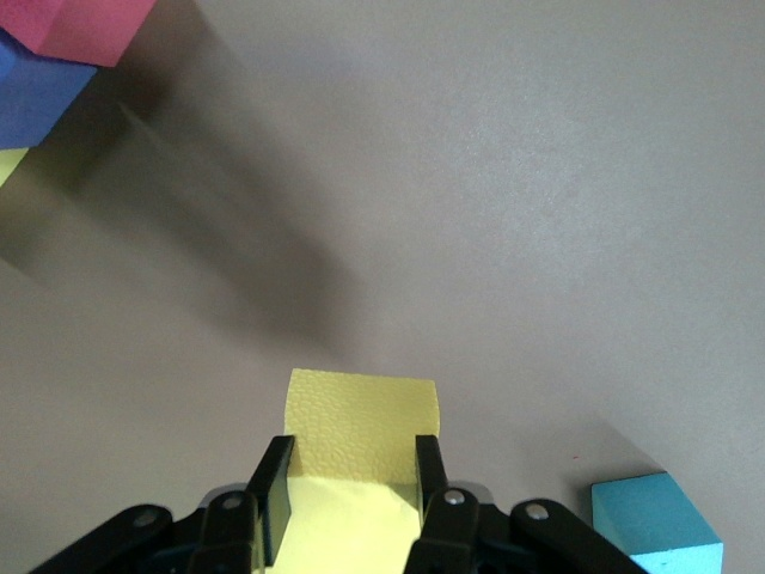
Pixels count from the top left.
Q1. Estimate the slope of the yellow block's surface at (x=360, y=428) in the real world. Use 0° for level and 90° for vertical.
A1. 80°

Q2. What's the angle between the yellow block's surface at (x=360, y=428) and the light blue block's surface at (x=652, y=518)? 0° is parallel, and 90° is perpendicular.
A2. 20°

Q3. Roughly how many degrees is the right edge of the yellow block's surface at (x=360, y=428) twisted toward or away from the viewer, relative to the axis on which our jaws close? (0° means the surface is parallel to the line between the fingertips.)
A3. 6° away

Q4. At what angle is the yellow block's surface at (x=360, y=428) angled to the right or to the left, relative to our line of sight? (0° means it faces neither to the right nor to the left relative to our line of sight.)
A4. 5° right

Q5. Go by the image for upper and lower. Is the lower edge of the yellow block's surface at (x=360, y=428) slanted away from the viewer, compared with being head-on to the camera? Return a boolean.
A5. false

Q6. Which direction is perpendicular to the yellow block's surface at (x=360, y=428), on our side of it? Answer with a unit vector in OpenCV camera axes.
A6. [0.10, -0.85, -0.51]

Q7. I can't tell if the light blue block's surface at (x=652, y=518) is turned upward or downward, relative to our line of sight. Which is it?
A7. up

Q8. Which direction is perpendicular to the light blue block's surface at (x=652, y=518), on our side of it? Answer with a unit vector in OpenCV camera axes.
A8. [-0.22, -0.89, -0.39]

